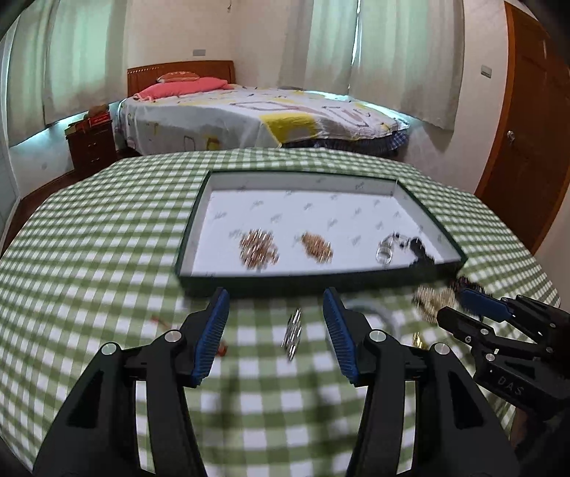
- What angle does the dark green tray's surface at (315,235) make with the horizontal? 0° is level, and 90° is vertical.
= 0°.
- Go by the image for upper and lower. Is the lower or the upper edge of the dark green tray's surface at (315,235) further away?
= Upper.
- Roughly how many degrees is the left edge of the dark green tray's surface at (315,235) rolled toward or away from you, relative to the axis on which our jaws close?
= 3° toward.
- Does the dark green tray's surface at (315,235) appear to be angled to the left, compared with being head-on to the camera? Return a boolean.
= False
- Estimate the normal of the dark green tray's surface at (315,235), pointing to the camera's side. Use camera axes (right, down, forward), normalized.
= [0.09, -0.76, -0.64]
